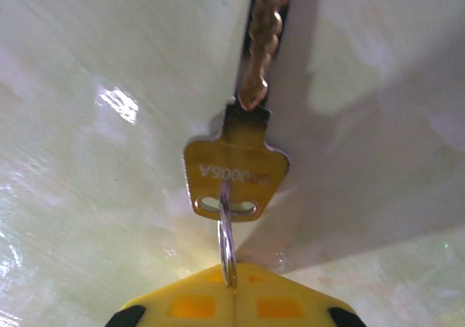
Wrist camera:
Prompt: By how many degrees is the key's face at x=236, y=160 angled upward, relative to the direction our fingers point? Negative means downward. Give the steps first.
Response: Normal (right, down, forward): [-0.03, 0.53, -0.85]
Fingers: [0.02, -0.47, 0.88]
Result: -4

